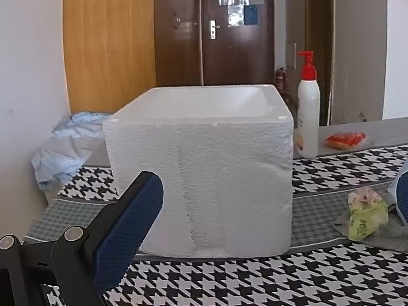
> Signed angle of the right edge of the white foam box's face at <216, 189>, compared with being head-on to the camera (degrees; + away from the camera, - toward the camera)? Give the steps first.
Normal (right, down, forward): x=-0.08, y=0.41, z=-0.91
Result: -2
